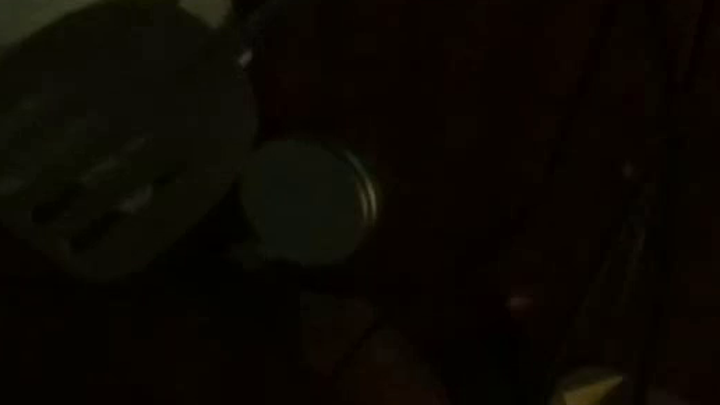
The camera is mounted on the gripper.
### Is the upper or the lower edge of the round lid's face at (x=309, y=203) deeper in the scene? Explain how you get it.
Normal (right, down, forward): (-0.34, 0.29, -0.89)
Result: The lower edge

